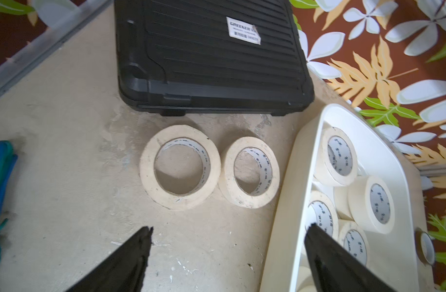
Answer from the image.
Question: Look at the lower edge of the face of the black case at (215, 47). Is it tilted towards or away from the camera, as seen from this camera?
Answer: towards

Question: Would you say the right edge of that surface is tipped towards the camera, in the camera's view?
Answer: no

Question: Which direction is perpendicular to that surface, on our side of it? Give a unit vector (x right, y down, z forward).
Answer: x=0.39, y=-0.23, z=-0.89

